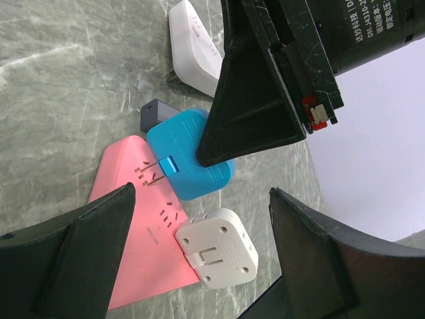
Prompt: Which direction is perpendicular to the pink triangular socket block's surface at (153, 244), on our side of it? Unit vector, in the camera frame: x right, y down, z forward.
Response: [0.84, -0.33, -0.44]

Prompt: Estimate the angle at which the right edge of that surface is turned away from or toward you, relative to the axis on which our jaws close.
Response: away from me by 57 deg

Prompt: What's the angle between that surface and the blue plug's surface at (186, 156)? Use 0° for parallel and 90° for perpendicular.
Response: 84 deg

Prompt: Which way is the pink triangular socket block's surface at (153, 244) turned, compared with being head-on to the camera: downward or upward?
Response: upward

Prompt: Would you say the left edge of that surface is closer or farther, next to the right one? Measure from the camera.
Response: closer

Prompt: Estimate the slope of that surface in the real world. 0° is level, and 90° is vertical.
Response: 10 deg

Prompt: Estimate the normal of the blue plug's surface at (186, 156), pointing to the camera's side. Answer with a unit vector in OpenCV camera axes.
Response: [-0.27, 0.25, -0.93]

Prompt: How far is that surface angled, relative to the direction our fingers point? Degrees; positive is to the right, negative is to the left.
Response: -18

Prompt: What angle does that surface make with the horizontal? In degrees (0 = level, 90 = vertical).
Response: 75 deg

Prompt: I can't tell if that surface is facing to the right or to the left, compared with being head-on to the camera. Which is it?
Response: to the left

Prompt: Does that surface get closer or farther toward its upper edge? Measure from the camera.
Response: closer

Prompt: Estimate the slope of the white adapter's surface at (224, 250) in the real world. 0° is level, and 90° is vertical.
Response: 78 deg

